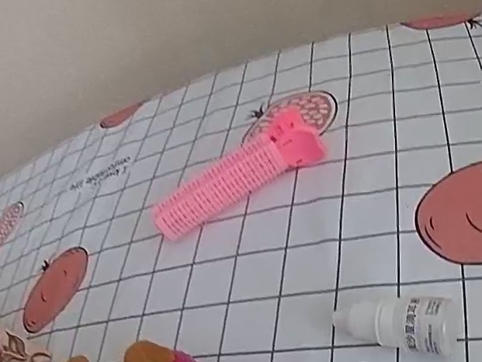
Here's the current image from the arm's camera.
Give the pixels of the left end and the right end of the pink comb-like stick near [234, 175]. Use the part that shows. [159, 230] and [313, 126]
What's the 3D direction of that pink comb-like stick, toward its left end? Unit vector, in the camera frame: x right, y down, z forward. x=-0.82, y=0.57, z=0.05
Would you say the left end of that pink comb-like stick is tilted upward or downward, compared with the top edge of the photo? downward
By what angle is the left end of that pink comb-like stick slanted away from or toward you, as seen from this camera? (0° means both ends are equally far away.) 3 deg away from me
